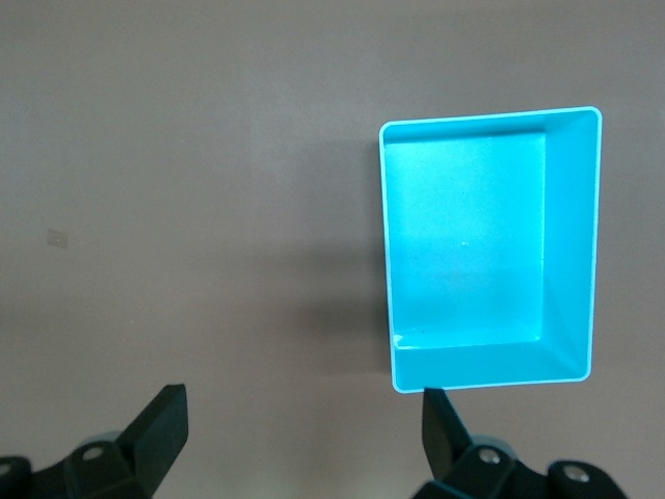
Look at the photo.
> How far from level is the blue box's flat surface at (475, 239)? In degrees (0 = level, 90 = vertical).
0 deg
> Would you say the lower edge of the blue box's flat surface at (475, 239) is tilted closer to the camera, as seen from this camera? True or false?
False
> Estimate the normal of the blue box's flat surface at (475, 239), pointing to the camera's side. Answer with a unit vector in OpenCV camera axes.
[-0.02, 0.17, -0.99]
